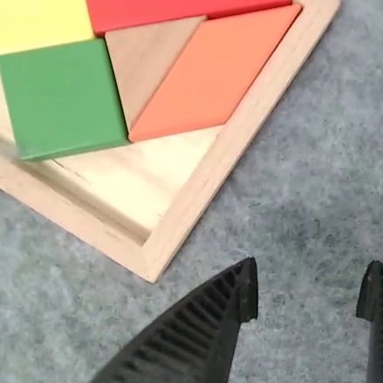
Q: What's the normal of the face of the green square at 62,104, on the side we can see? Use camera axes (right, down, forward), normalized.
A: (-0.13, -0.02, -0.99)
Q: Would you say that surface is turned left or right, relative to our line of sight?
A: left
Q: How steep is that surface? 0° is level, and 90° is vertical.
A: 2 degrees
